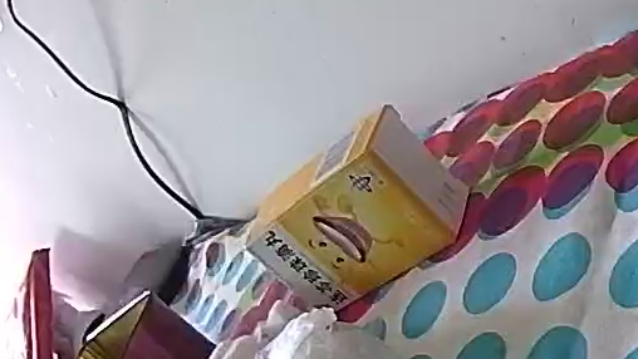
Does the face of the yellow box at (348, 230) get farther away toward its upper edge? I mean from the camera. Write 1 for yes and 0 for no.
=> 0
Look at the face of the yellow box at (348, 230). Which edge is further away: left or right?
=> Left.
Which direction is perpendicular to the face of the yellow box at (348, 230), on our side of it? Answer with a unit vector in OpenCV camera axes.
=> [-0.33, 0.61, -0.72]
